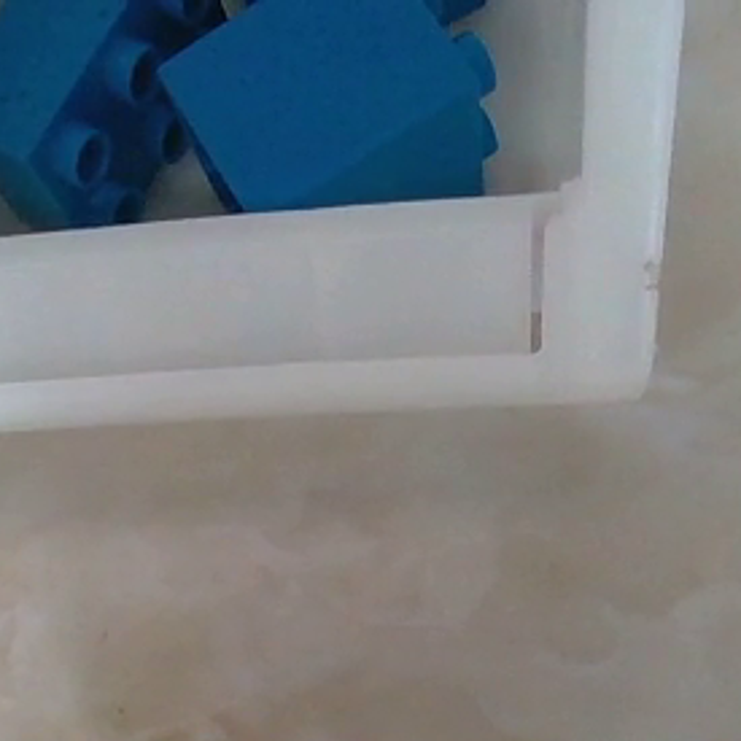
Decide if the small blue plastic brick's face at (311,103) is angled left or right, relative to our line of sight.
left
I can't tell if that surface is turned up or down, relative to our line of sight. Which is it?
up
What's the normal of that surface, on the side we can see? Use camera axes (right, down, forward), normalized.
(-0.12, -0.39, -0.91)
